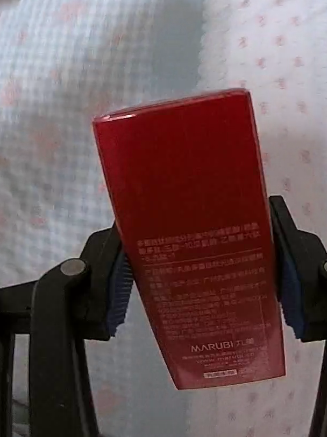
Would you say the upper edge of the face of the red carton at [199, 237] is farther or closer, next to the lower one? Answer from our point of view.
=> Closer
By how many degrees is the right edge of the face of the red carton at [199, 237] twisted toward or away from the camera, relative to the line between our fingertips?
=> 2 degrees toward
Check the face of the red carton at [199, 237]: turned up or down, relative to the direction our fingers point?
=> Up
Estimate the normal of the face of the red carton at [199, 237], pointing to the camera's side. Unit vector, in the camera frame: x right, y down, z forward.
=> (-0.15, 0.37, -0.92)
